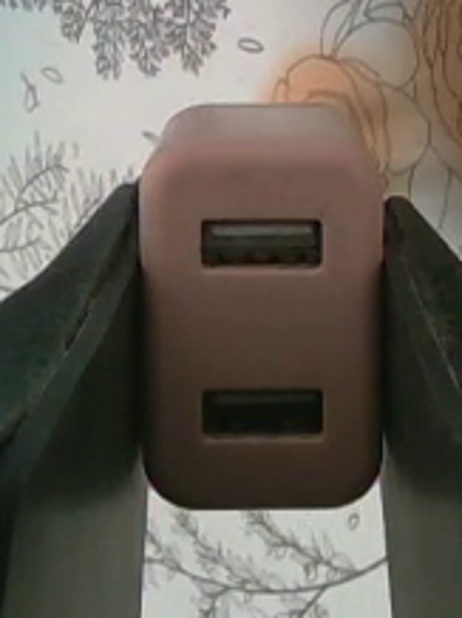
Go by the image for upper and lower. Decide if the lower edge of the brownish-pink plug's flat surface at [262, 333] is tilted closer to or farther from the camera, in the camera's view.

farther

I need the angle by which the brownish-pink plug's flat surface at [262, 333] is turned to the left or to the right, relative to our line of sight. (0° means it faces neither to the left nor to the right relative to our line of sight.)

left by 1°

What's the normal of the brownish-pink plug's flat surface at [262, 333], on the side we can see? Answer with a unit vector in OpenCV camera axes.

(-0.05, 0.27, -0.96)

